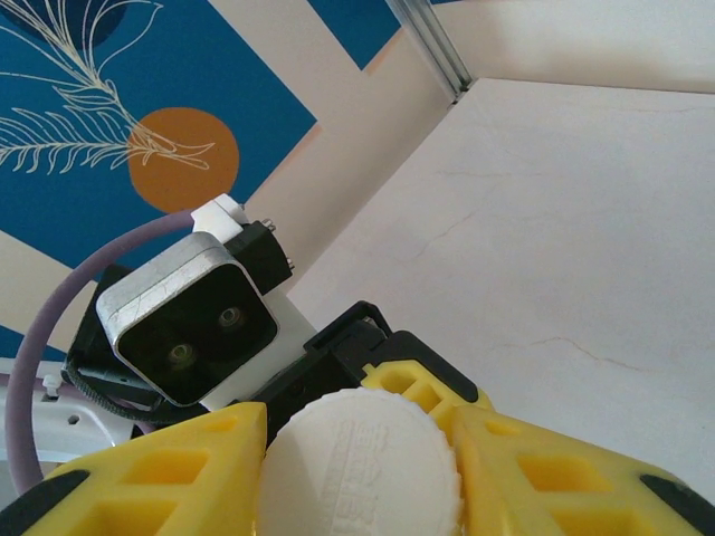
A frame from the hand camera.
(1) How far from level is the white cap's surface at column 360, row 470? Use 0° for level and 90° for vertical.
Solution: 30°
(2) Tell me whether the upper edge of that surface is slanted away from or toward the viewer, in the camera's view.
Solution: away from the viewer
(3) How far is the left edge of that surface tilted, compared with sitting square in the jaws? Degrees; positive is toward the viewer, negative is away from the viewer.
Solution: -8
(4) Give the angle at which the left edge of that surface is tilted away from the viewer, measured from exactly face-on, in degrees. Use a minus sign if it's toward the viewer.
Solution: 7
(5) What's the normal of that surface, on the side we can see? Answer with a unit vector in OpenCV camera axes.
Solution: [-0.13, -0.60, -0.79]
